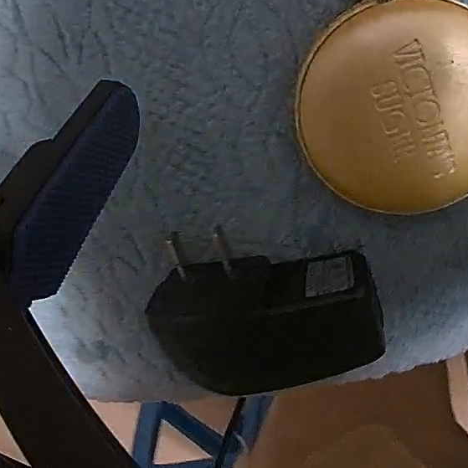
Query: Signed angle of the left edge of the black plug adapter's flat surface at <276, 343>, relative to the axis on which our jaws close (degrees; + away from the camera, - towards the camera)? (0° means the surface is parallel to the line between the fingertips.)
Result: -7
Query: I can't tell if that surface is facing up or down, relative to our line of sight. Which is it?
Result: down
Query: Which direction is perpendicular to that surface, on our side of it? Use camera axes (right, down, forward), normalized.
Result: (-0.09, 0.47, -0.88)
